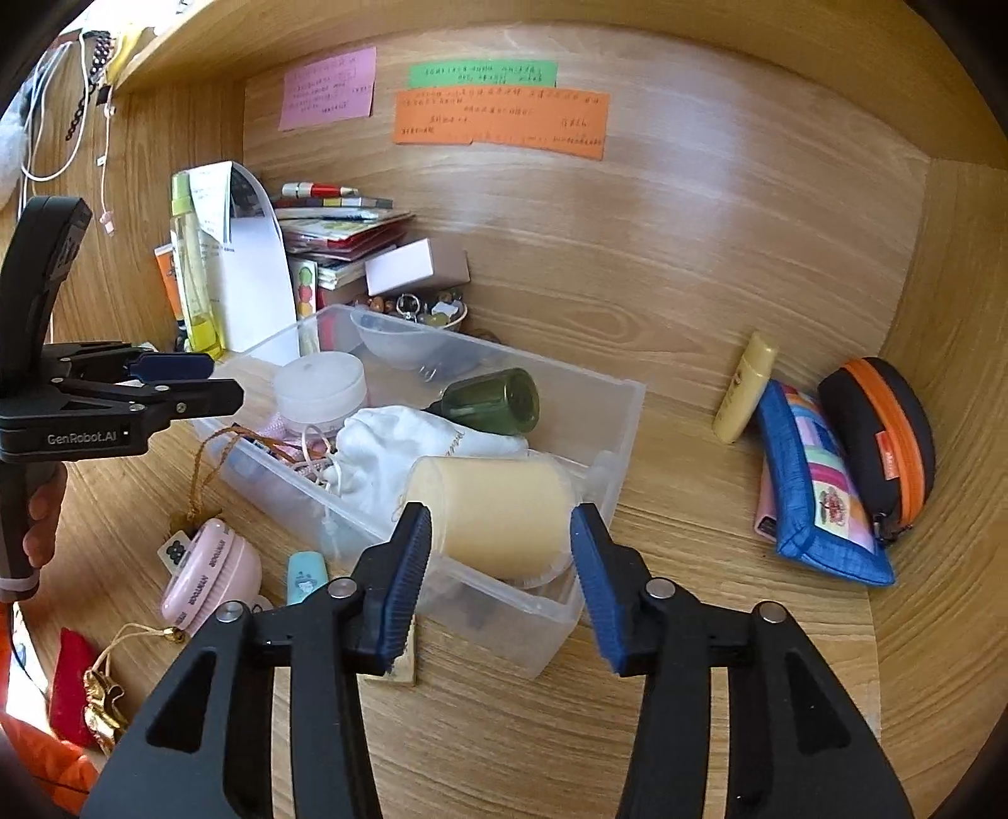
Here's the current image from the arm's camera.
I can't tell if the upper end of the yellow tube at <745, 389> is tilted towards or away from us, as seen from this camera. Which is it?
towards us
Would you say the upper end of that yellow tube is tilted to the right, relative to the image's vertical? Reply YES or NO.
YES
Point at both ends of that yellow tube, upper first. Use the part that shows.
<767, 336> and <720, 442>
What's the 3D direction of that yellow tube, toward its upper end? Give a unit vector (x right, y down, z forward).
x=0.07, y=-0.80, z=-0.60
